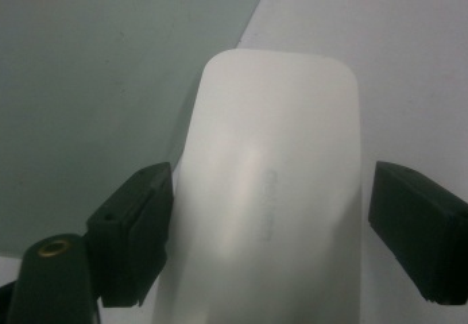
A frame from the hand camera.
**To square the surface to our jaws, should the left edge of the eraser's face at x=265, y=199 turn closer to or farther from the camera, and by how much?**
0 degrees.

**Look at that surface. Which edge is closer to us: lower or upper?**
The lower edge.

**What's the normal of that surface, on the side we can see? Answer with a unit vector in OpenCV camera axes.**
x=-0.03, y=-0.27, z=-0.96

